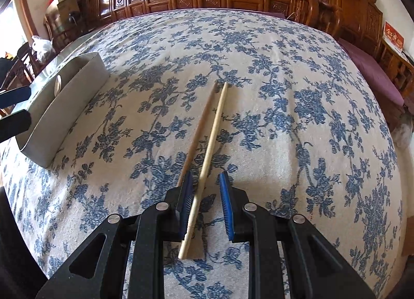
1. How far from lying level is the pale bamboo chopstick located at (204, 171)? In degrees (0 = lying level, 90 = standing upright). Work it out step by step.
Ends: lower (182, 259); upper (226, 82)
Axis, upper to lower (right, down, forward): [-0.22, 0.88, -0.43]
Up: [-0.06, -0.47, -0.88]
Result: 1 deg
